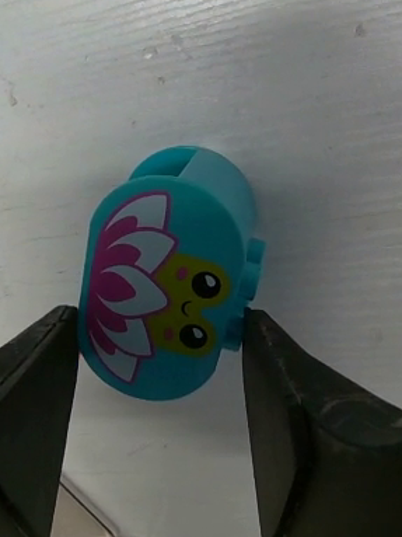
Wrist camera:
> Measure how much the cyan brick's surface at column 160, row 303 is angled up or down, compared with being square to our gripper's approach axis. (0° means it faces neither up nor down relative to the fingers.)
31° up
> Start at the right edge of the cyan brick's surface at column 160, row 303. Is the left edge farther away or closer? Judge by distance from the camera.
farther away
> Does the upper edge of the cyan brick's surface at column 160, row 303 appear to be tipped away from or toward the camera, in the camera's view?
toward
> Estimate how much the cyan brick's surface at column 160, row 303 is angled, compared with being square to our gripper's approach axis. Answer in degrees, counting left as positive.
9
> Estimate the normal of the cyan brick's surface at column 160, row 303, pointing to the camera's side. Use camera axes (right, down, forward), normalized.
(-0.11, 0.36, -0.93)
